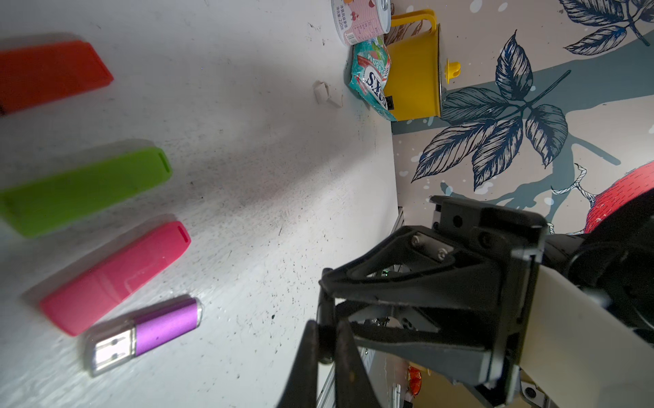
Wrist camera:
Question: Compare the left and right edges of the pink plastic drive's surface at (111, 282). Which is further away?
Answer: The right edge.

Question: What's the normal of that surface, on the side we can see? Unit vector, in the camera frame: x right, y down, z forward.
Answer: (0.86, -0.01, -0.51)

